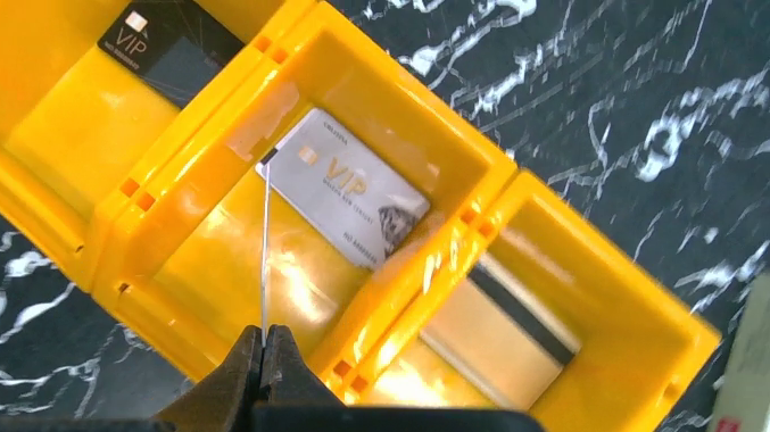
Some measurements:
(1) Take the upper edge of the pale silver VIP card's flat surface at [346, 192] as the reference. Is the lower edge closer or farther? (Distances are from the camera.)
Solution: Closer.
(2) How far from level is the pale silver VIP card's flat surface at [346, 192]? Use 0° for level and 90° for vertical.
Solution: 2°.
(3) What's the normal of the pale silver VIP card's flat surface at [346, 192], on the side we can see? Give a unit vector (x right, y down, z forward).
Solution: x=0.20, y=-0.17, z=-0.96
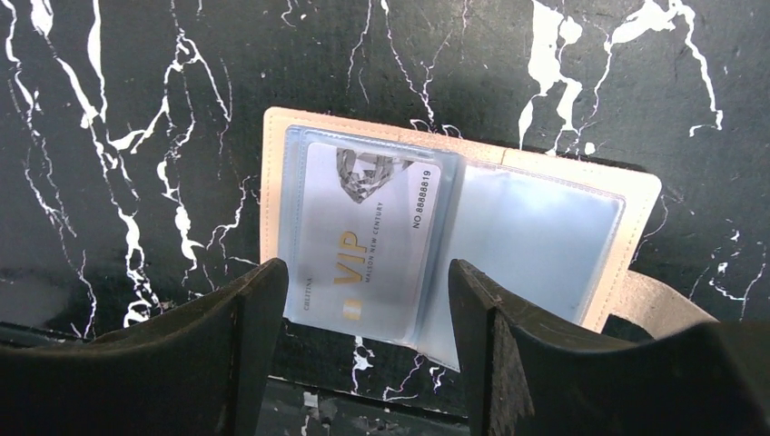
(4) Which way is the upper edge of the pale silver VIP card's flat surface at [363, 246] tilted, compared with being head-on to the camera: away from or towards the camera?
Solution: Towards the camera.
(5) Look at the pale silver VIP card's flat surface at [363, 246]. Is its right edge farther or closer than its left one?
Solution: Closer.
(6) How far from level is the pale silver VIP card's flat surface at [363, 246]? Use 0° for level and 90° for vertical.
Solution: 1°.
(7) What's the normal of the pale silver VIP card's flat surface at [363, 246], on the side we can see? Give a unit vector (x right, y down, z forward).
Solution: x=-0.17, y=0.33, z=-0.93
